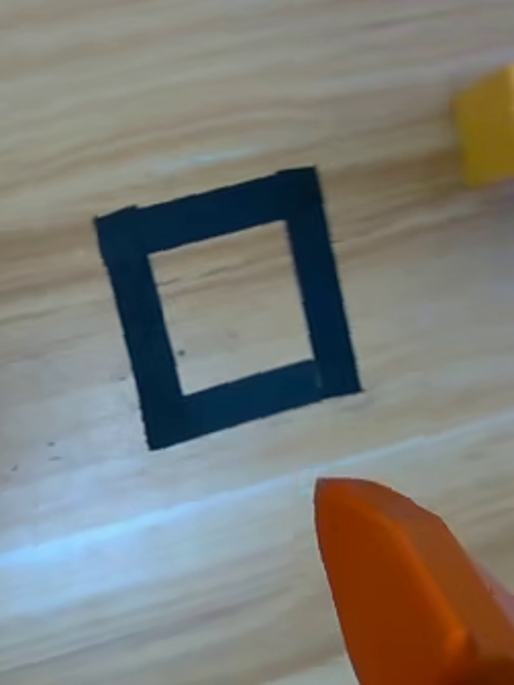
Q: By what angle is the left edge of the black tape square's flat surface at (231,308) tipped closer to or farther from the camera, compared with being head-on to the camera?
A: 20 degrees closer
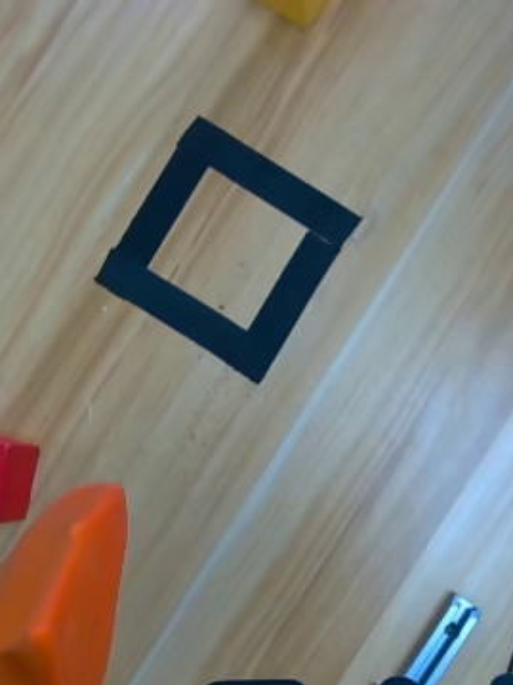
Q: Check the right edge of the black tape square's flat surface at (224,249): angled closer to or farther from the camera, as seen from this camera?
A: Closer
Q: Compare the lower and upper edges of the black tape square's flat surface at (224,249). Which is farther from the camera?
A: Upper
